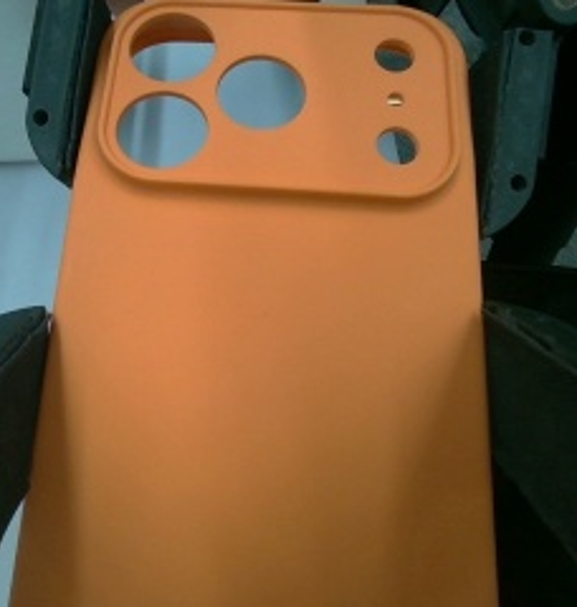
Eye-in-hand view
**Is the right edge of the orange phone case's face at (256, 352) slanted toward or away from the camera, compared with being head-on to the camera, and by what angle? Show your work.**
Normal (right, down, forward): x=0.13, y=-0.28, z=-0.95
Result: 4 degrees away

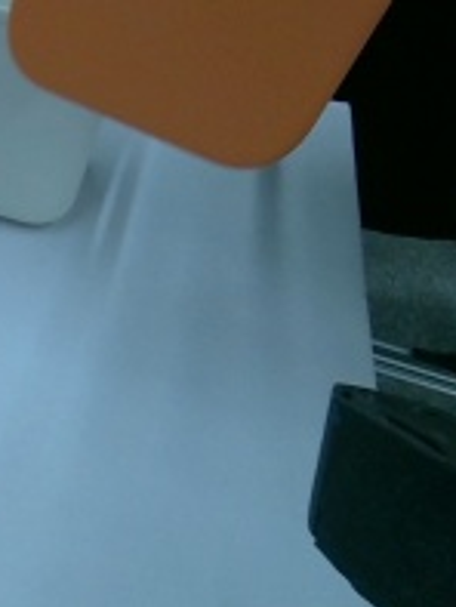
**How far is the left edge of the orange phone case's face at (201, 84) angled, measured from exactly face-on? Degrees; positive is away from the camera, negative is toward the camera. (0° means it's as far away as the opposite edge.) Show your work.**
Normal (right, down, forward): x=-0.15, y=0.46, z=-0.88
Result: 10

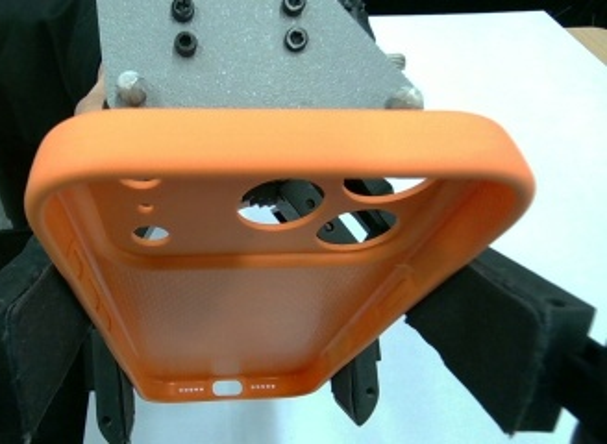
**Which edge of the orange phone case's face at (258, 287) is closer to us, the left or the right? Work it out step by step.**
Normal (right, down, forward): x=0.16, y=0.80, z=-0.57
Result: left

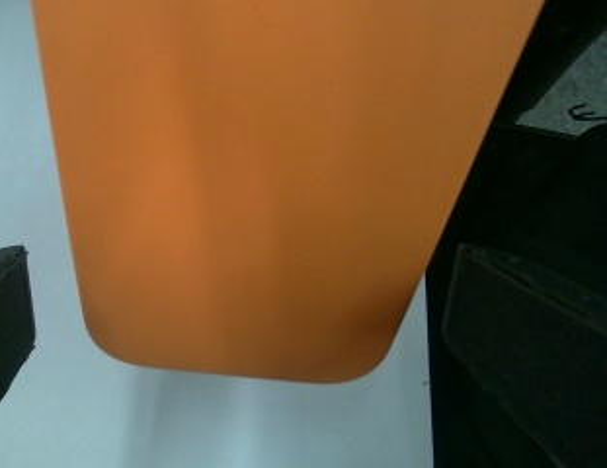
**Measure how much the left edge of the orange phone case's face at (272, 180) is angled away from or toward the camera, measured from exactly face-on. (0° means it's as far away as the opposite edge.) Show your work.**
Normal (right, down, forward): x=0.13, y=0.54, z=-0.83
Result: 5 degrees toward

